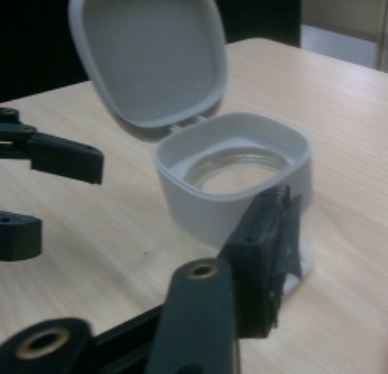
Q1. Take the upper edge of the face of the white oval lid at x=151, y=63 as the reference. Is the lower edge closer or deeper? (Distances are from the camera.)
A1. deeper

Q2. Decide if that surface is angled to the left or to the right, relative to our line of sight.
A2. to the right

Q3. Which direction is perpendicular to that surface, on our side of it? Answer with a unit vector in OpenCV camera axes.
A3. [0.60, 0.39, -0.70]

